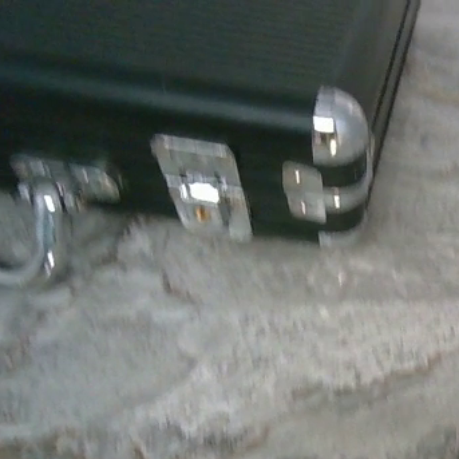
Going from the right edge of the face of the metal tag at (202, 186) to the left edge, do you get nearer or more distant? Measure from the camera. More distant.
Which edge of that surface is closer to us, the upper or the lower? The upper edge.
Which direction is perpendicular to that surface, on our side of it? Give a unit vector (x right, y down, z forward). [-0.34, 0.69, -0.64]
